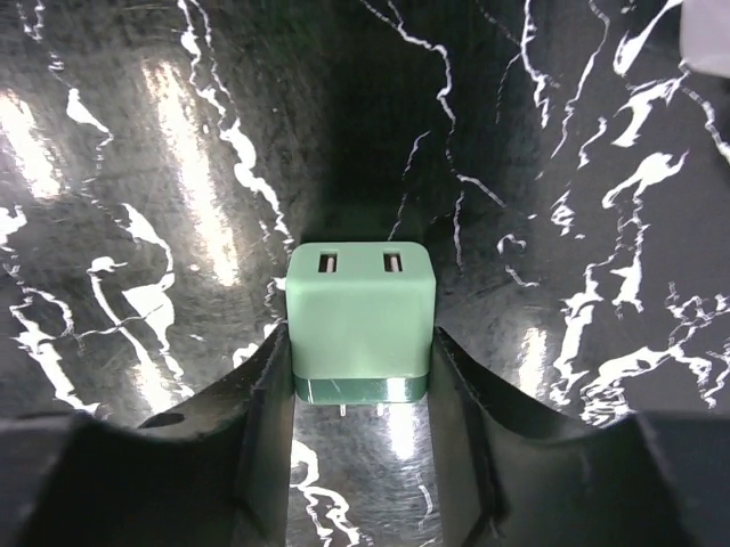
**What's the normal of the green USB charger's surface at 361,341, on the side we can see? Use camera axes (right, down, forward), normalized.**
x=-0.02, y=0.37, z=-0.93

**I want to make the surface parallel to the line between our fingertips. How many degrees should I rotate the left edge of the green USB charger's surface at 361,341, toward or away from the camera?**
Turn it 1° toward the camera.

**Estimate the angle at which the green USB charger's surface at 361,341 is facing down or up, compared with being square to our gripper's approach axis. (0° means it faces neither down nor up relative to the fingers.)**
28° up.

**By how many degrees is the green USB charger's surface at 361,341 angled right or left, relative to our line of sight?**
2° left.

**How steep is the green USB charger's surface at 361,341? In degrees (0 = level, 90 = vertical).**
11°.

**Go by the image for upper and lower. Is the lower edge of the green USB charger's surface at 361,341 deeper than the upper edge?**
Yes.

